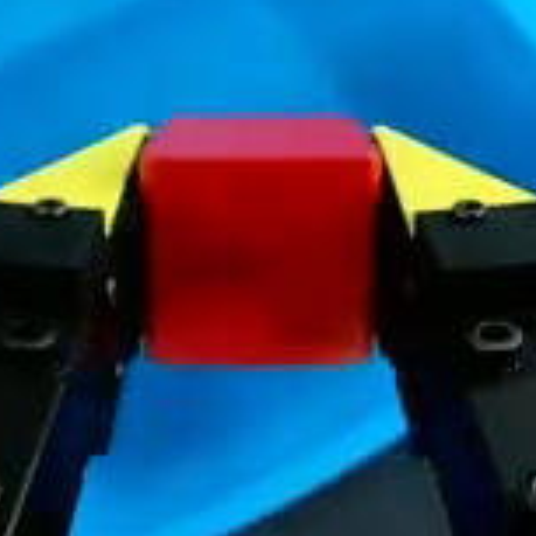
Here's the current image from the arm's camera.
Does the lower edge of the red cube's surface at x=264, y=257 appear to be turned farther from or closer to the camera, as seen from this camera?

farther

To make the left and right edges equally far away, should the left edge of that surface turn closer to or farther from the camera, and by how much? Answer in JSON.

{"turn": "closer", "degrees": 1}

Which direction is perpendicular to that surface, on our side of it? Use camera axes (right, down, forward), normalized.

x=-0.02, y=0.44, z=-0.90

